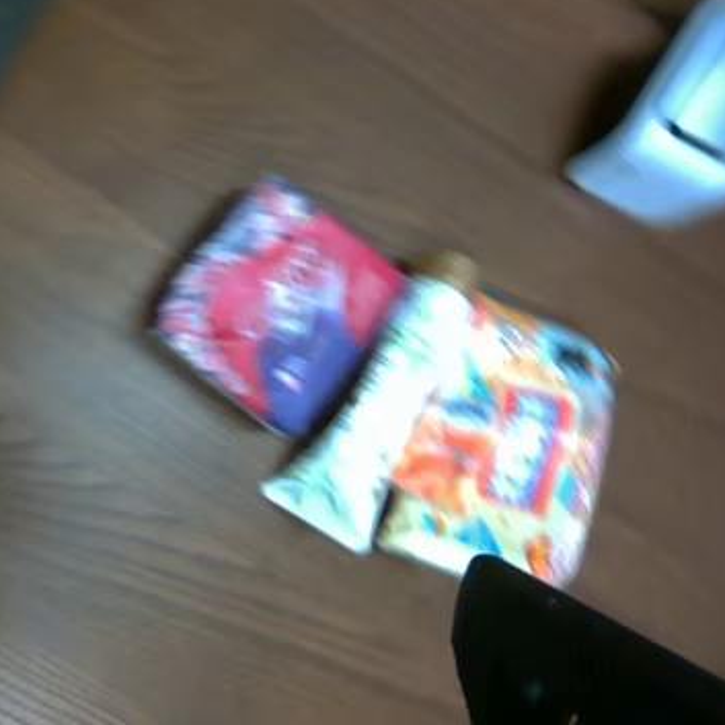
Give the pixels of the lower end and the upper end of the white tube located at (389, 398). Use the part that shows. (318, 530) and (464, 257)
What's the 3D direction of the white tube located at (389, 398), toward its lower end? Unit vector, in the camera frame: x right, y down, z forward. [-0.43, 0.85, -0.30]
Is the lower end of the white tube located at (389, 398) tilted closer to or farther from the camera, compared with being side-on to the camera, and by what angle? 16° closer to the camera
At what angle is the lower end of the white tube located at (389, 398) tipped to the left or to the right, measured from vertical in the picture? 28° to the left
